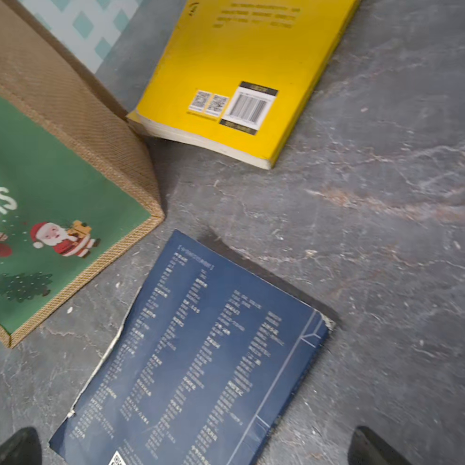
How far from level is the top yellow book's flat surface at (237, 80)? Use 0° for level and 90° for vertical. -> 16°
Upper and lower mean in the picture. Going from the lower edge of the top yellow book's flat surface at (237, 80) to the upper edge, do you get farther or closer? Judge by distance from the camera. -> farther
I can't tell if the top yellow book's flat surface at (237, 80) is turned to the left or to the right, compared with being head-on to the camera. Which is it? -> left
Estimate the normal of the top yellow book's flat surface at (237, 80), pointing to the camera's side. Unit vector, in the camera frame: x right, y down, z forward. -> (-0.25, -0.36, -0.90)
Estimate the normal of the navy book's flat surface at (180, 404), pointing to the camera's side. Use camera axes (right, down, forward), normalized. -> (-0.41, -0.42, -0.81)
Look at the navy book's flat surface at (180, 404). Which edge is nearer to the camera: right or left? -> right
